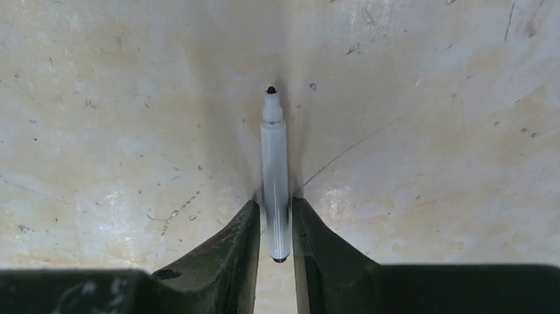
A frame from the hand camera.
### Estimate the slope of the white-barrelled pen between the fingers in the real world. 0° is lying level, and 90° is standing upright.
1 degree.

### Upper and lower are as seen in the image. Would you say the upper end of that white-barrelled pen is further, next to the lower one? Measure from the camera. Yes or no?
No.

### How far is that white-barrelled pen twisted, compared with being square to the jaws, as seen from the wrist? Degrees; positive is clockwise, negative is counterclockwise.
-2

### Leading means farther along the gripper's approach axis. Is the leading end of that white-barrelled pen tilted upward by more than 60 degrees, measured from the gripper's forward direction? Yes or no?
Yes.

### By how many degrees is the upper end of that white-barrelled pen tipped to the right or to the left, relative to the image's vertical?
Left by 3 degrees.

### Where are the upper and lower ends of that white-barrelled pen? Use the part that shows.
(x=271, y=86) and (x=279, y=262)

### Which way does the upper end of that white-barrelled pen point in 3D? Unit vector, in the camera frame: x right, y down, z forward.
(-0.03, -0.82, -0.57)

